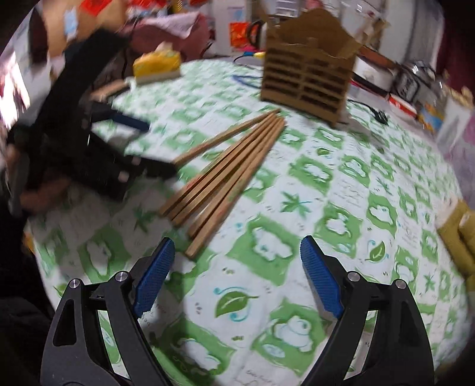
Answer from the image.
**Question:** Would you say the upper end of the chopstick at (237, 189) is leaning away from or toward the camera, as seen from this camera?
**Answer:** Away.

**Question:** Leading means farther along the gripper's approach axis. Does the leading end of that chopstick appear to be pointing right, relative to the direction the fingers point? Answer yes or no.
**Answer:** Yes.

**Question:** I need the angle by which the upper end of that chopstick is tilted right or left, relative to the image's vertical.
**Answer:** Right by 36 degrees.

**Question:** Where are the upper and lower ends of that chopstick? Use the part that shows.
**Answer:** (286, 121) and (188, 257)

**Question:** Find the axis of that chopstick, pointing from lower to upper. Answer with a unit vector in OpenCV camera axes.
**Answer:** x=0.47, y=-0.67, z=0.57

